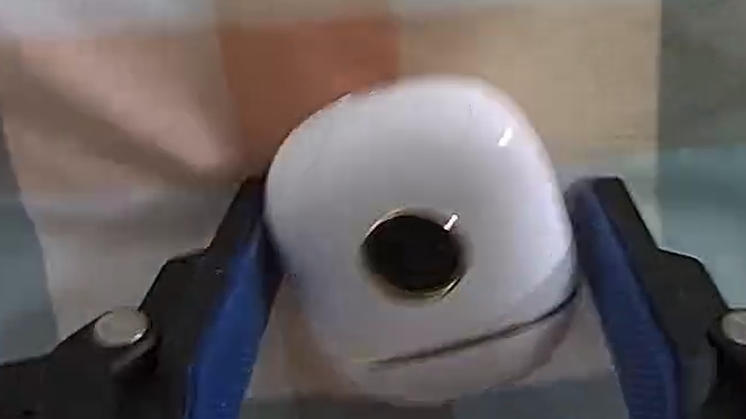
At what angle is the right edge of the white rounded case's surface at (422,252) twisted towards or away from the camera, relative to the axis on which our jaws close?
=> 5° towards
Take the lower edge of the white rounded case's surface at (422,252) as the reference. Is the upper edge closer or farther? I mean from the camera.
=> closer
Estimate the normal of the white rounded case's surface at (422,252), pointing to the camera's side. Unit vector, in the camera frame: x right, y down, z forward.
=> (-0.14, 0.35, -0.92)
